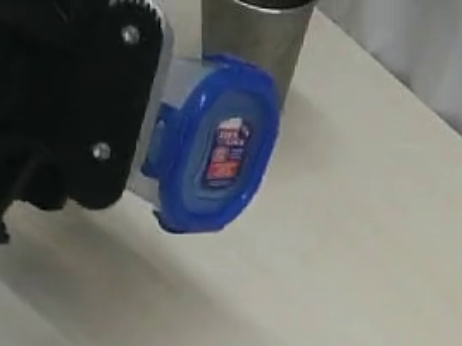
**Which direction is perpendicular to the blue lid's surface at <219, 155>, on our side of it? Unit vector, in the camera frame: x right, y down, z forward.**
(0.66, 0.47, -0.59)

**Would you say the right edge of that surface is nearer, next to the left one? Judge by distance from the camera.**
Nope.

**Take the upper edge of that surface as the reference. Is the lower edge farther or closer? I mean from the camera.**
Farther.

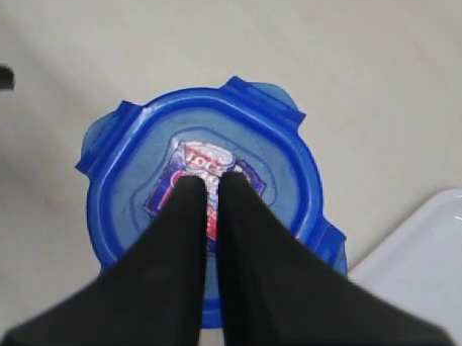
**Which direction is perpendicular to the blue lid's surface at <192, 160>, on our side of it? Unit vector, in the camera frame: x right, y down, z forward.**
(0.00, -0.21, -0.98)

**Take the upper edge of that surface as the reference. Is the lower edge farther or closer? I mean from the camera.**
Closer.

